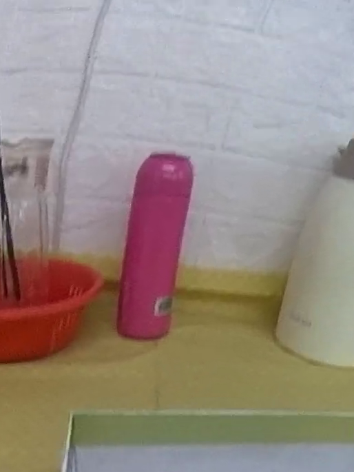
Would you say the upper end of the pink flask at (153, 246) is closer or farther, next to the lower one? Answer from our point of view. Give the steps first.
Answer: Ends: upper (171, 154); lower (141, 339)
Axis, lower to upper (right, down, forward): x=0.14, y=-0.98, z=-0.16
Result: closer
